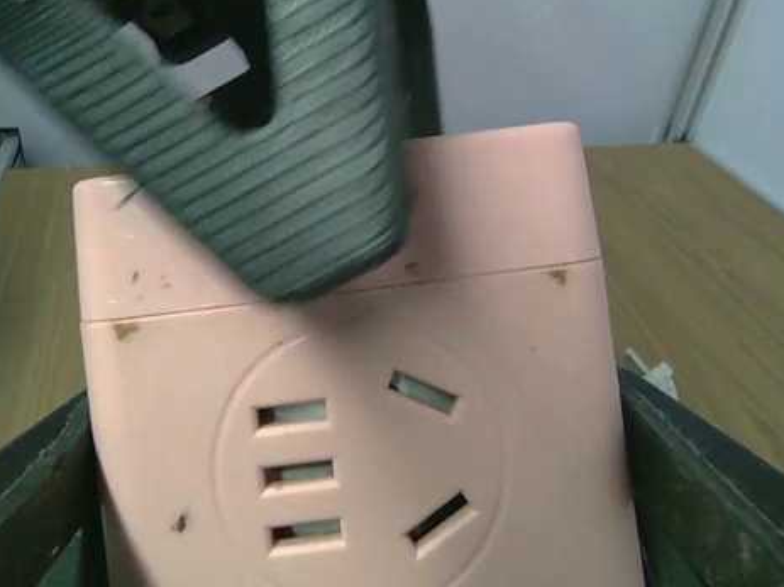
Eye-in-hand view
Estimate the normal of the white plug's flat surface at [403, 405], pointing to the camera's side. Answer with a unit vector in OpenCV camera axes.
(0.07, 0.13, -0.99)
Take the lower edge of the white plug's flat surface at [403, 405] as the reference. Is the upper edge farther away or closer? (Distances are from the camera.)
closer
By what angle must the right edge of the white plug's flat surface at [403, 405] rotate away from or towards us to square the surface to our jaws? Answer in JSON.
{"turn": "towards", "degrees": 2}
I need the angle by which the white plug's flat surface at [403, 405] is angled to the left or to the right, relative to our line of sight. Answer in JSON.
{"direction": "right", "degrees": 5}
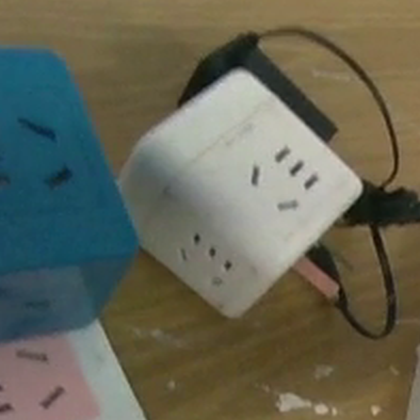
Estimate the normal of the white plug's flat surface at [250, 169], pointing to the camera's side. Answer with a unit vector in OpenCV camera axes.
(0.31, -0.43, -0.85)
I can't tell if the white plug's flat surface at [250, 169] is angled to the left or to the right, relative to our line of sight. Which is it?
right
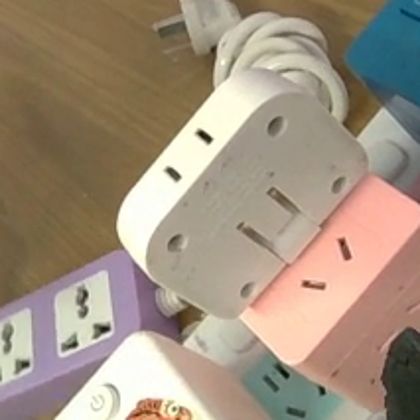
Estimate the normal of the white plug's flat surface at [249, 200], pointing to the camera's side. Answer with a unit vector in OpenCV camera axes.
(0.54, 0.51, -0.67)
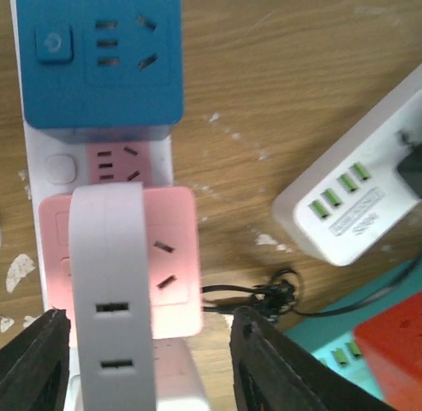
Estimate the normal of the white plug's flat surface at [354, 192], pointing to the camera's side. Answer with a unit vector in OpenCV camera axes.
(0.21, 0.07, -0.97)
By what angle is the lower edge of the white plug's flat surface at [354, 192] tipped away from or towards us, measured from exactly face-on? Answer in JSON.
{"direction": "away", "degrees": 3}
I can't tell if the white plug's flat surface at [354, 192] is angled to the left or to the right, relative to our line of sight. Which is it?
right
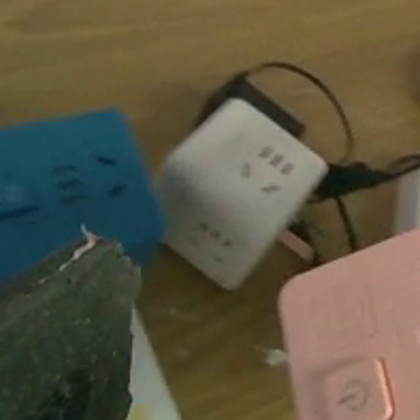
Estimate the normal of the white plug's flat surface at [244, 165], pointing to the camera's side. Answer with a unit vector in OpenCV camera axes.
(0.27, -0.48, -0.84)
